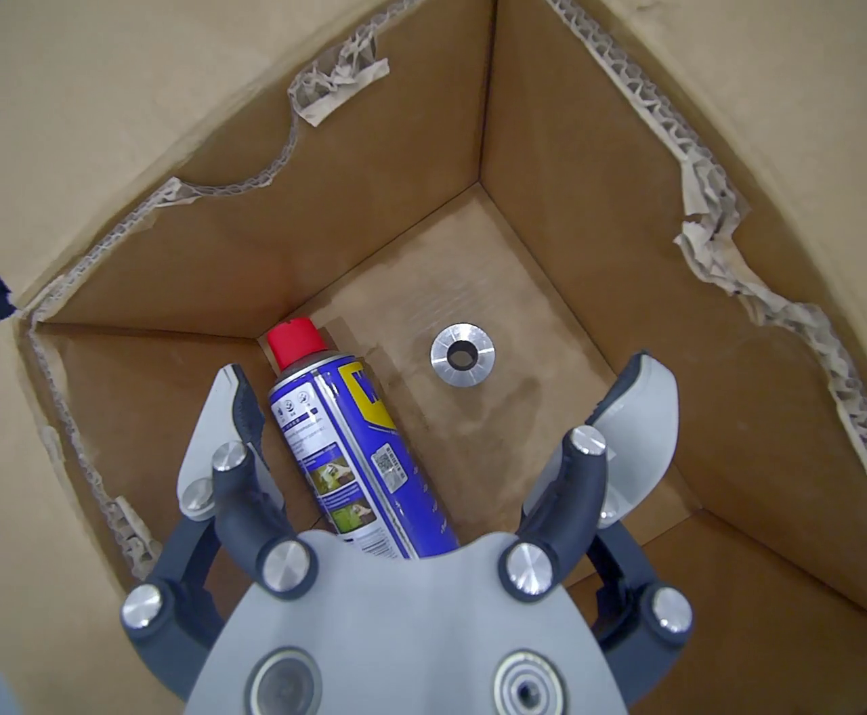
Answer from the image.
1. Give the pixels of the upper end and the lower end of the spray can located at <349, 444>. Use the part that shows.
<283, 323> and <423, 576>
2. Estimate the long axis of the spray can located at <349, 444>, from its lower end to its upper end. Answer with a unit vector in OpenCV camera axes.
(-0.52, -0.85, 0.09)
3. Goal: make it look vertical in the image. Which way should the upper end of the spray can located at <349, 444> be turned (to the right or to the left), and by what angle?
Turn it right by 29 deg
